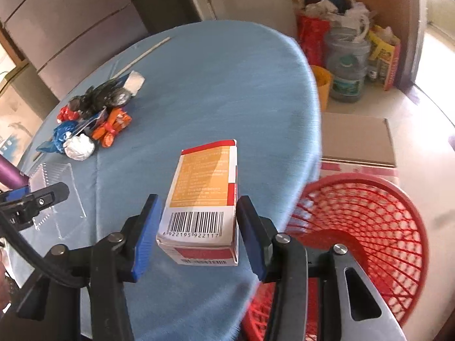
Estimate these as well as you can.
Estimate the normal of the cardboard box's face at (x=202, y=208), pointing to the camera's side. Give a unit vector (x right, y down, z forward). [-0.07, -0.64, -0.77]
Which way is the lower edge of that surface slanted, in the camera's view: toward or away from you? toward
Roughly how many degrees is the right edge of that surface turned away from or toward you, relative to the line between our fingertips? 11° toward
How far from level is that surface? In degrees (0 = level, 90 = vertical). 13°
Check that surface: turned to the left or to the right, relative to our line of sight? left
